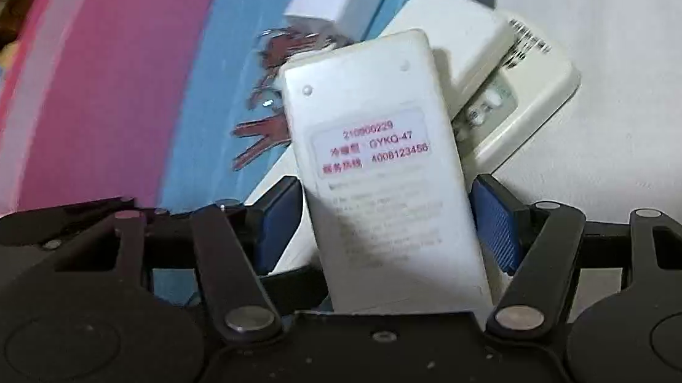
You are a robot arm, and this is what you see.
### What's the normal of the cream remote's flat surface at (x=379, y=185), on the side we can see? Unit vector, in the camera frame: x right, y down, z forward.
[-0.19, 0.05, -0.98]

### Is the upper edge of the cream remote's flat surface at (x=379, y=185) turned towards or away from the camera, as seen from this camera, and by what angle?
3° towards the camera

